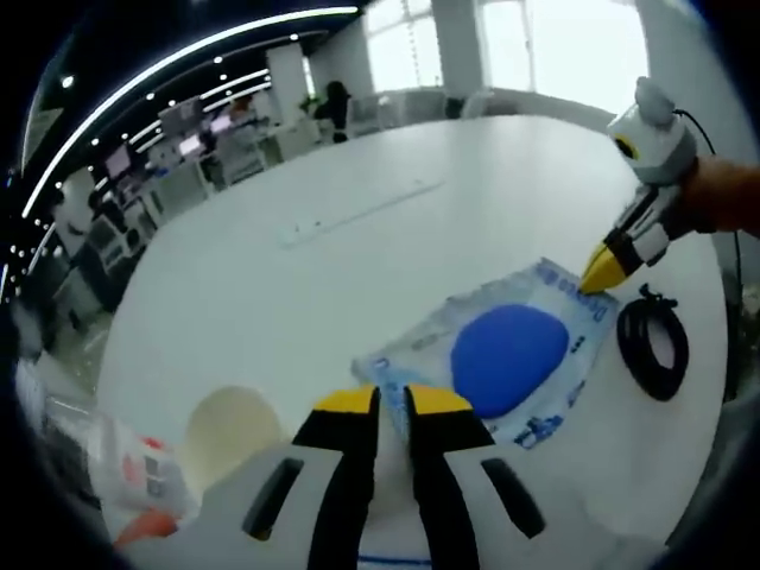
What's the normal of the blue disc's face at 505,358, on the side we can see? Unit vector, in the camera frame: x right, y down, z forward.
(-0.11, -0.70, -0.70)
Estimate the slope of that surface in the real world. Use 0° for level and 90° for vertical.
3 degrees
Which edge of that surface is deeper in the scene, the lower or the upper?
the upper edge
